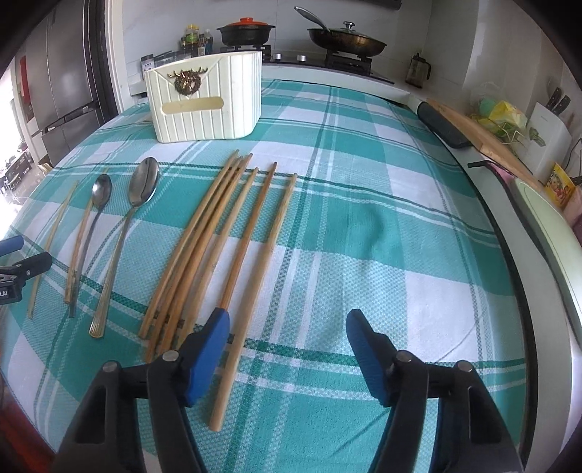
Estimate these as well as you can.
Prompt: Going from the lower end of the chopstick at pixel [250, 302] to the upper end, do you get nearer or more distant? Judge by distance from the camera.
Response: more distant

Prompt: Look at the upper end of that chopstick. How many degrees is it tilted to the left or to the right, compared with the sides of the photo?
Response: 18° to the right

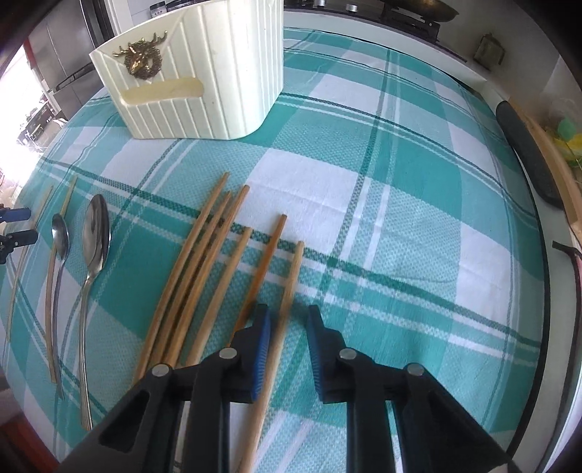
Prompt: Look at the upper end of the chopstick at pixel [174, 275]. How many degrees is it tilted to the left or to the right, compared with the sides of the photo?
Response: 23° to the right

